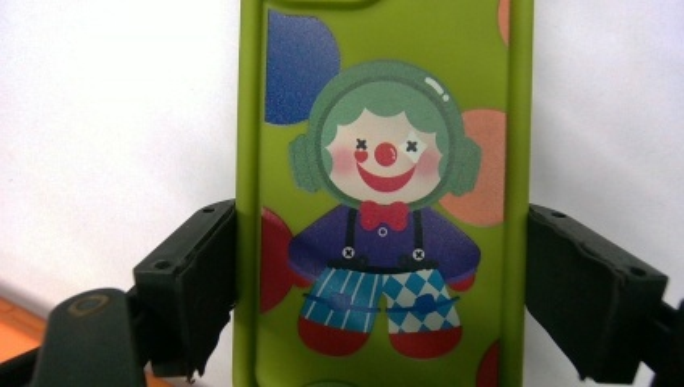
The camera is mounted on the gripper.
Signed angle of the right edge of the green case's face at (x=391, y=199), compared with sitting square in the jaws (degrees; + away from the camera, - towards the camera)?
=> -2
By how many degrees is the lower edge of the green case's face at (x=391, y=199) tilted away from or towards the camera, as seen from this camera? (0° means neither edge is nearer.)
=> away from the camera by 1°
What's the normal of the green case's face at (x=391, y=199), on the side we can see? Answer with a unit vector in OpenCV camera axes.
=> [-0.02, 0.00, -1.00]
